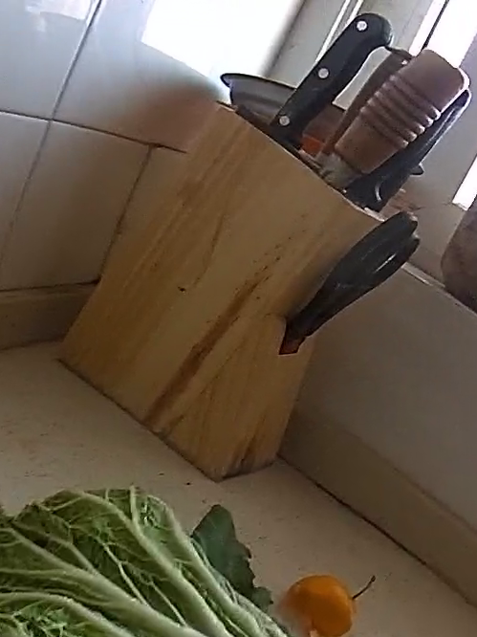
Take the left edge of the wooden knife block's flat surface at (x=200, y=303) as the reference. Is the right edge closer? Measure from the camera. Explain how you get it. Normal (right, down, forward): (-0.51, -0.02, -0.86)
Result: Yes
